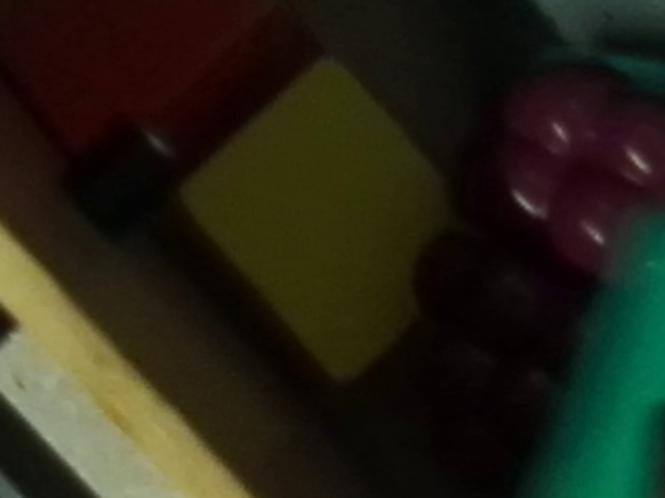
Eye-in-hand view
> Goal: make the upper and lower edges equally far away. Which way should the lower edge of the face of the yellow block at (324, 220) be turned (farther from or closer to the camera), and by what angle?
Turn it closer to the camera by 3 deg
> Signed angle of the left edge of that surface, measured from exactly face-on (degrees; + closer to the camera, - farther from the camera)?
2
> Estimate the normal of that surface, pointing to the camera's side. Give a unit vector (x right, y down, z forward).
x=0.05, y=0.06, z=-1.00
